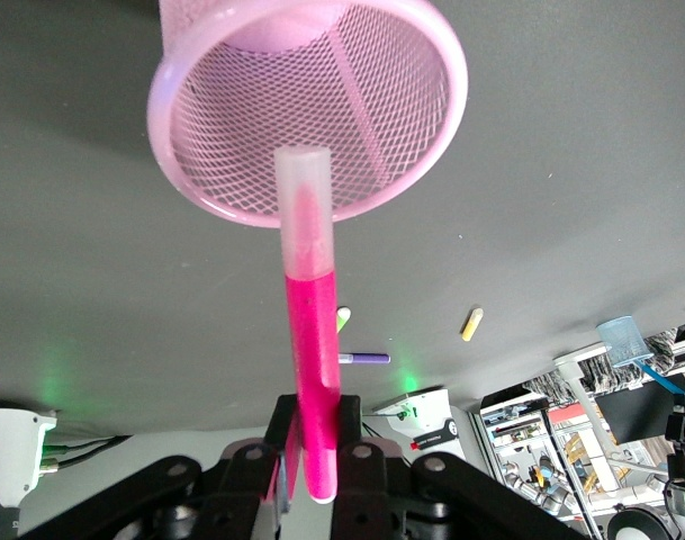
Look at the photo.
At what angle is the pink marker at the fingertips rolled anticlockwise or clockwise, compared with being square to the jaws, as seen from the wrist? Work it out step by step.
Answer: Ends: lower column 323, row 502; upper column 303, row 146
Axis, upper to lower (right, down, forward): (0.02, 0.92, 0.38)
Fingers: (0.01, -0.08, 1.00)
Result: 0°
